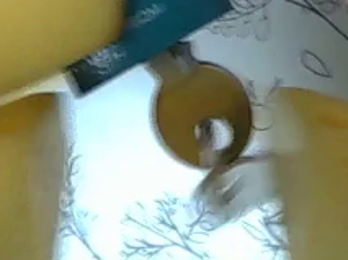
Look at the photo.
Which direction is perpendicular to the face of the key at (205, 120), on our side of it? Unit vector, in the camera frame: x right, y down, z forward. (-0.08, 0.49, -0.87)
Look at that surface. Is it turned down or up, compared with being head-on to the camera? Down.
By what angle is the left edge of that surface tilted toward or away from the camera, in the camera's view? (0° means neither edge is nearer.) 2 degrees away.
